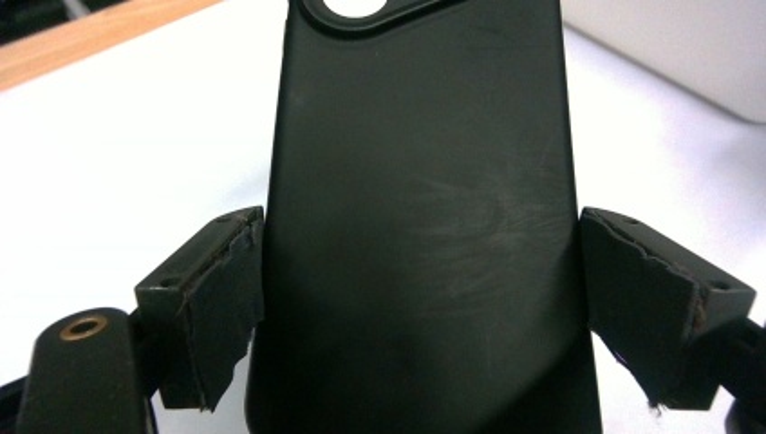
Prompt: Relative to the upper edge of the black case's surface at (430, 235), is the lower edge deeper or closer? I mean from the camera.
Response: Closer

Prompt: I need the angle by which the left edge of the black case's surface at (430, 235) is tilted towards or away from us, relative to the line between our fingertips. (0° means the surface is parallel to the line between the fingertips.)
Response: Away by 3°

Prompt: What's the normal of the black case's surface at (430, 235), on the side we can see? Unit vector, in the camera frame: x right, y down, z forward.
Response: (-0.05, -0.23, -0.97)

